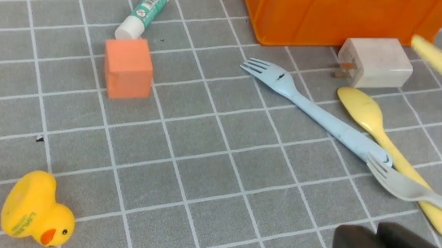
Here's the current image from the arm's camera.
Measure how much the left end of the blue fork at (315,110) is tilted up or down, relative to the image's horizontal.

up by 39 degrees

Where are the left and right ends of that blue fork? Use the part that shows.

(247,56) and (388,169)

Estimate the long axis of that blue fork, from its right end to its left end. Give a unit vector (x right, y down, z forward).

[-0.72, -0.64, 0.25]

